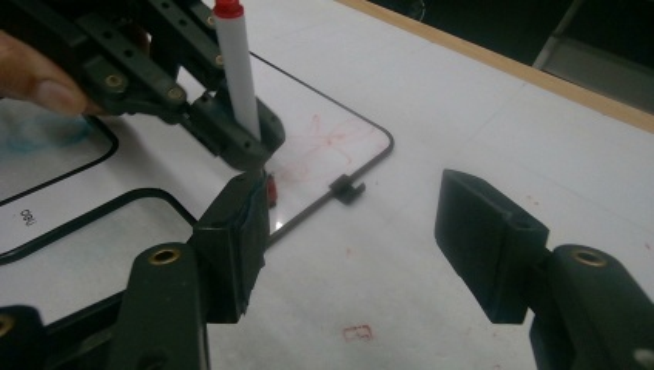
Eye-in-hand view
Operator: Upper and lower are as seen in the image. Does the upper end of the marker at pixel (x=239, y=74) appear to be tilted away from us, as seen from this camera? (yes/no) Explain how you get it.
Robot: Ends: upper (x=225, y=0); lower (x=251, y=140)
Axis, lower to upper (right, down, forward): (0.04, -0.61, -0.79)
Result: No.
